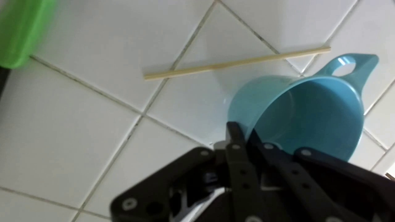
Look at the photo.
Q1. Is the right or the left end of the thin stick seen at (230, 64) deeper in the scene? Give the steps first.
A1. Ends: right (330, 48); left (144, 78)
Axis, left to right (right, down, forward): x=0.96, y=-0.19, z=0.20
Result: right

